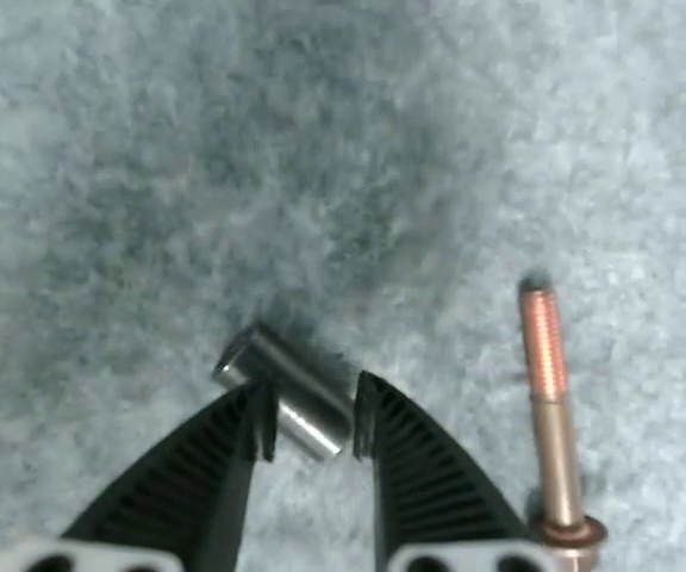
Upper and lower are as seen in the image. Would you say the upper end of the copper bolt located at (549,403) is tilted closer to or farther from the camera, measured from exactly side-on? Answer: Closer.
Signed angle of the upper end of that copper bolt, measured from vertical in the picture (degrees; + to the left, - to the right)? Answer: 7
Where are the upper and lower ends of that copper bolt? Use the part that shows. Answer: (534,276) and (566,545)
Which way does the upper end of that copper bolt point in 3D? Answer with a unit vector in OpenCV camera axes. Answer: (-0.16, -0.98, -0.12)
